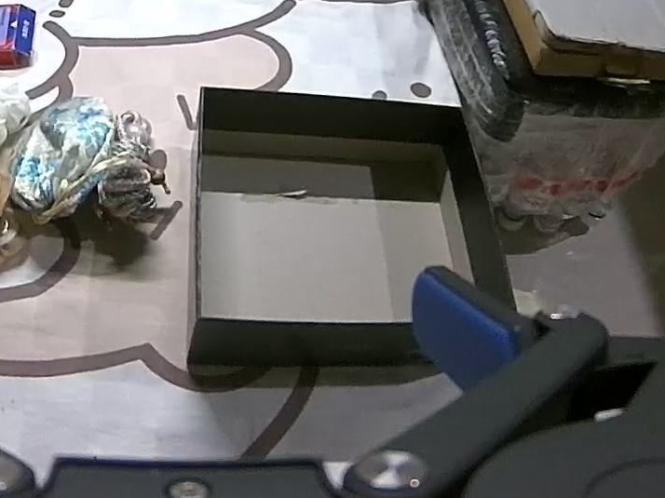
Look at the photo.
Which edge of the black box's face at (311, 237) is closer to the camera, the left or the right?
Left
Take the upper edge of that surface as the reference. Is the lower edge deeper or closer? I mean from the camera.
Closer
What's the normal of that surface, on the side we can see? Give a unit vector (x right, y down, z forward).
(0.24, -0.48, -0.84)
